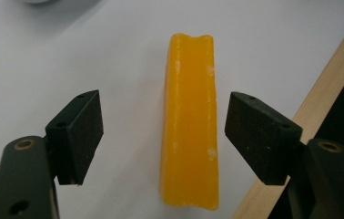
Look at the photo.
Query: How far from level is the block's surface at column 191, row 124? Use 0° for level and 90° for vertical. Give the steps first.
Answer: Normal (right, down, forward): x=0.10, y=-0.31, z=-0.95
Up: x=0.12, y=-0.33, z=-0.94
Result: 2°
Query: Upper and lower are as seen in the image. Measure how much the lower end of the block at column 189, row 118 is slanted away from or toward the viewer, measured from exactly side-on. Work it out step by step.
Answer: Ends: lower column 187, row 207; upper column 190, row 32
Axis, upper to lower (right, down, forward): x=-0.04, y=0.95, z=-0.31
Result: 19° toward
